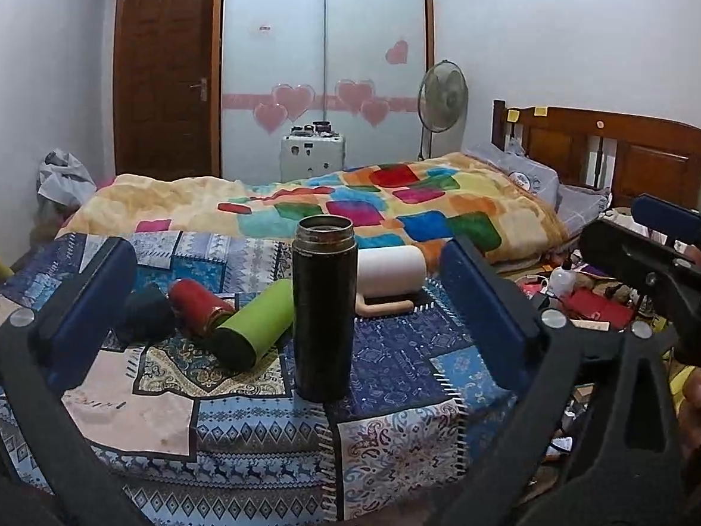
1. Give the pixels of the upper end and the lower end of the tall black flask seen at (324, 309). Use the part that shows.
(320, 214) and (326, 403)
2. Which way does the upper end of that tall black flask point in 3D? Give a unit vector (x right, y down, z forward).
(-0.02, -0.92, -0.38)
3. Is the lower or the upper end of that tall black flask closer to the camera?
upper
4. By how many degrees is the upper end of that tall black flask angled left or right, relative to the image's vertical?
2 deg left
